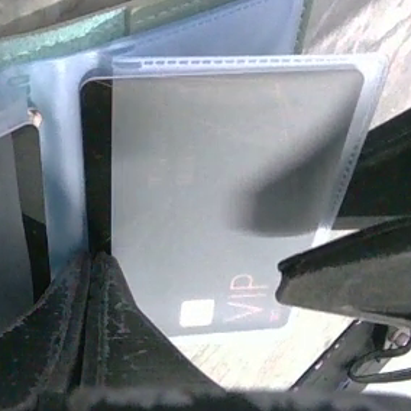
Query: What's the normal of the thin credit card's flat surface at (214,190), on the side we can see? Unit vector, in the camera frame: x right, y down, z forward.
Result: x=0.18, y=0.67, z=-0.72
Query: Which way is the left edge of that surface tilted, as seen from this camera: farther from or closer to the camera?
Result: Closer
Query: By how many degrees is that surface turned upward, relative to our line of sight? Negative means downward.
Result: -41
